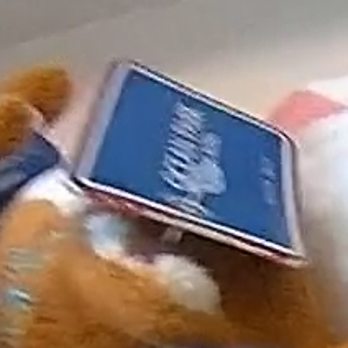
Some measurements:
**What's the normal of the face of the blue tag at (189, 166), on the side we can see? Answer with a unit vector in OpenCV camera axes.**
x=0.43, y=-0.84, z=-0.32

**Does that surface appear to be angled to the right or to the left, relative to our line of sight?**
Right.

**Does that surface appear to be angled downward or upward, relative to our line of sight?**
Up.

